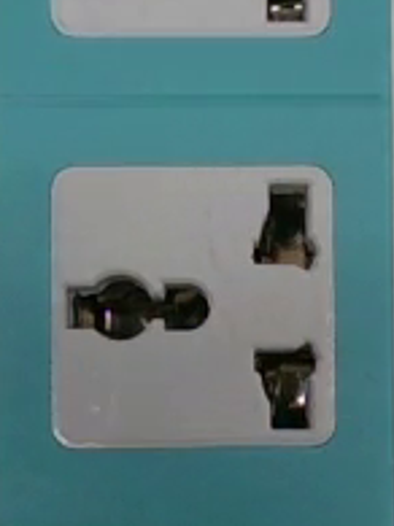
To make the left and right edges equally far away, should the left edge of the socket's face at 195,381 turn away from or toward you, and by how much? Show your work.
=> Normal (right, down, forward): x=0.02, y=-0.11, z=-0.99
Result: turn it 1° away from me
